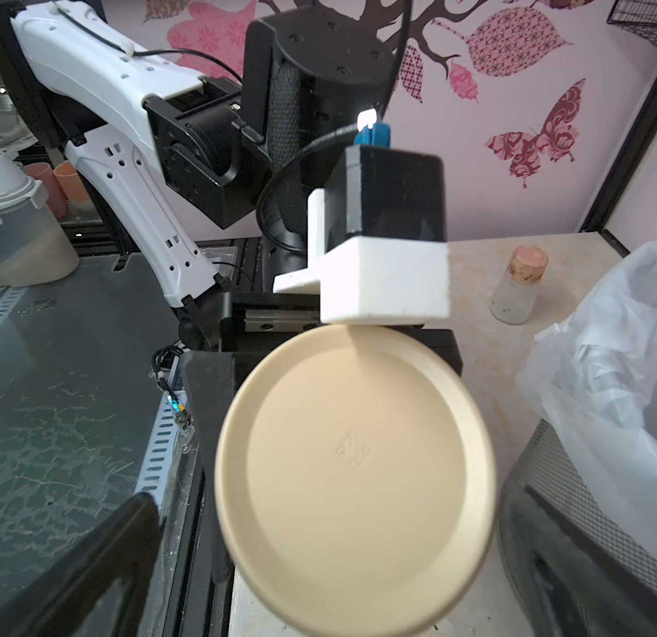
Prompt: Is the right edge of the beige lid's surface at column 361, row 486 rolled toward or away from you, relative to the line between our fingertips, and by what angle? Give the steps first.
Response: Normal (right, down, forward): (0.12, -0.50, -0.86)
Line between the fingertips: (1.00, 0.01, -0.02)
Result: away by 7 degrees

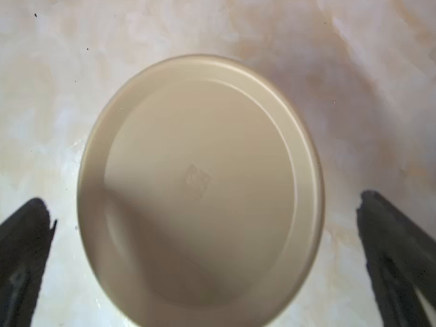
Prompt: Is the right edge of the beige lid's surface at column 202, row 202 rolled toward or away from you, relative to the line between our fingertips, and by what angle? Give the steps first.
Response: Normal (right, down, forward): (-0.09, 0.13, -0.99)
Line between the fingertips: (1.00, 0.00, 0.04)
Result: toward by 7 degrees

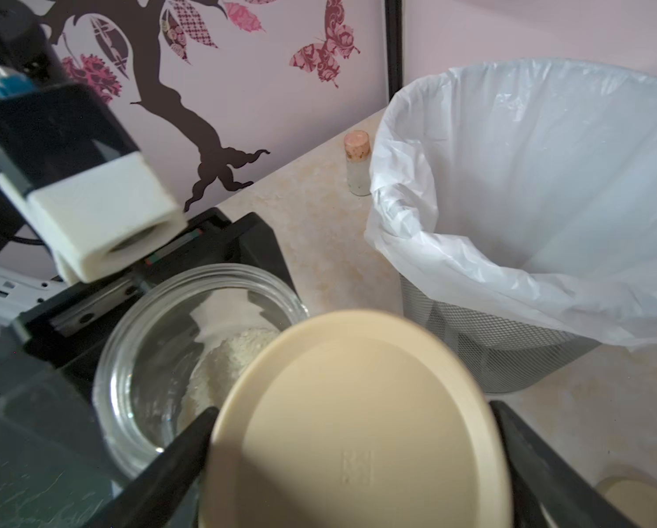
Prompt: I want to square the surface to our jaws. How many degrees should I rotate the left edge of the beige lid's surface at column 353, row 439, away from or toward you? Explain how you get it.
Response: Normal (right, down, forward): (-0.04, -0.38, -0.92)
Line between the fingertips: (0.99, 0.01, -0.10)
Result: turn it away from me by 3 degrees

